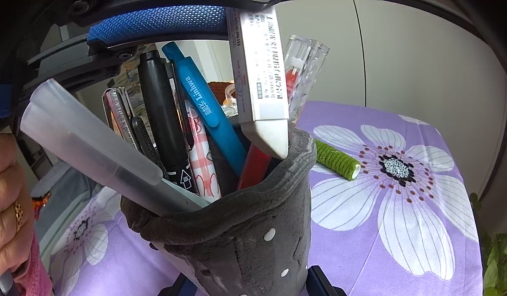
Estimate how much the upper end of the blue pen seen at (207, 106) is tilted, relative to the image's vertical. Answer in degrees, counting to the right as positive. -30
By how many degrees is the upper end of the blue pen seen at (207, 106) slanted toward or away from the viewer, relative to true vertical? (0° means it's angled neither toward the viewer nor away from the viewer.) away by 18 degrees
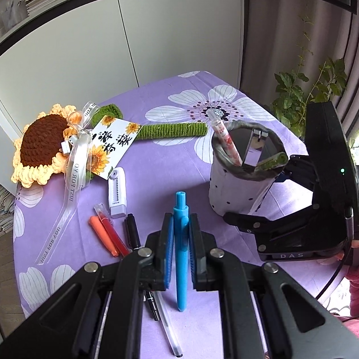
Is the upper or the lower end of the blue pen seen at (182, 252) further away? lower
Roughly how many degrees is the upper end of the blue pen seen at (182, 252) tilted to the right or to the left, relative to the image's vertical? 0 degrees
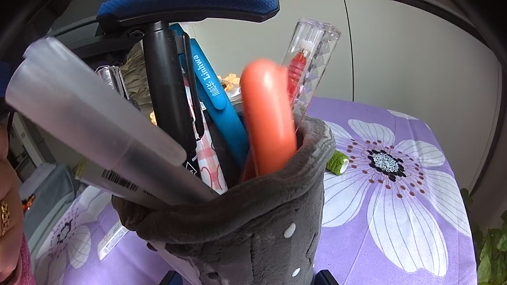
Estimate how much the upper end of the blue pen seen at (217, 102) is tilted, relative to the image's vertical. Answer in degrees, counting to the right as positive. -25
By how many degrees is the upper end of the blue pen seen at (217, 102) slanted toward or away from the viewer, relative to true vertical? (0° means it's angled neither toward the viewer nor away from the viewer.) away by 15 degrees
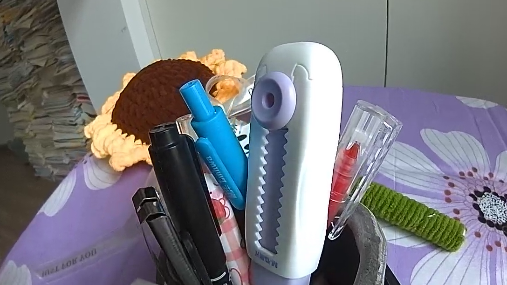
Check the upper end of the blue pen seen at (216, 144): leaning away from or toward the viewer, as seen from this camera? toward
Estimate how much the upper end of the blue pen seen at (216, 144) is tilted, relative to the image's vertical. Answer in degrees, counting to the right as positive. -24
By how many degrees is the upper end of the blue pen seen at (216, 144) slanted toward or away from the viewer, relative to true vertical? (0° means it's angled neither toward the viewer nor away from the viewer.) away by 22 degrees
